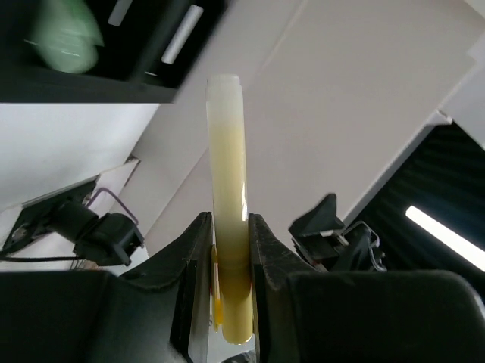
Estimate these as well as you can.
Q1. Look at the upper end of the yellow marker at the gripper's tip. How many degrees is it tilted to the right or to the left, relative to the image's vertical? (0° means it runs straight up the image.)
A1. left by 3°

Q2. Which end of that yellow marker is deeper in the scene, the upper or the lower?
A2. lower

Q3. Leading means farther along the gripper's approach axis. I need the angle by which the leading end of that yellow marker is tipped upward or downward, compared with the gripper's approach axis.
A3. up by 51°

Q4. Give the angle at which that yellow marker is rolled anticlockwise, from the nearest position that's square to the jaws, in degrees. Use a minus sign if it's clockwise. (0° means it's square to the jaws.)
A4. 2

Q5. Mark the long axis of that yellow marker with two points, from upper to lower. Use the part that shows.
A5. column 225, row 74 and column 237, row 344

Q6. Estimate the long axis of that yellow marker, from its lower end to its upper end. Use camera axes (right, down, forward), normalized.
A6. x=-0.04, y=-0.98, z=-0.19

